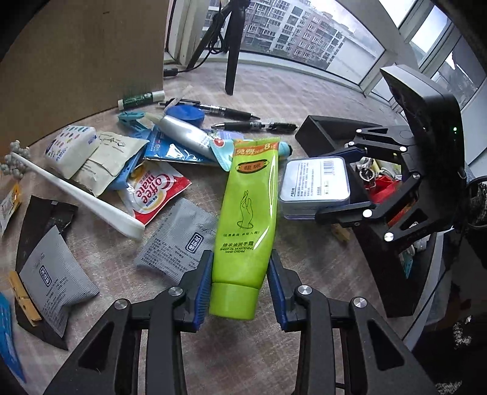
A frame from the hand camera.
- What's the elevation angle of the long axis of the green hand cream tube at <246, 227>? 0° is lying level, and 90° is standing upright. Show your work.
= Ends: lower <232, 318>; upper <259, 134>
Axis, upper to lower (right, down, forward): x=-0.14, y=0.77, z=-0.62
Up: x=0.30, y=-0.46, z=-0.83
Result: 7°
